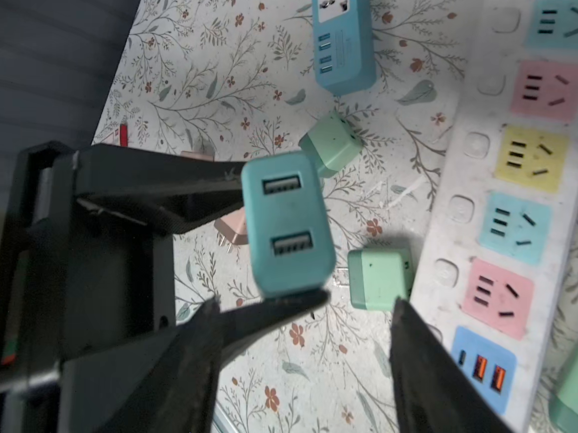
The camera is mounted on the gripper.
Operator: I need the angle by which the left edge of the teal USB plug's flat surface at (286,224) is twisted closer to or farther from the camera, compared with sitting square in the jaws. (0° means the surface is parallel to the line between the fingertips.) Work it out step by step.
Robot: Normal (right, down, forward): [0.01, -0.25, -0.97]
Line between the fingertips: [1.00, 0.00, -0.04]
Result: Closer by 3 degrees
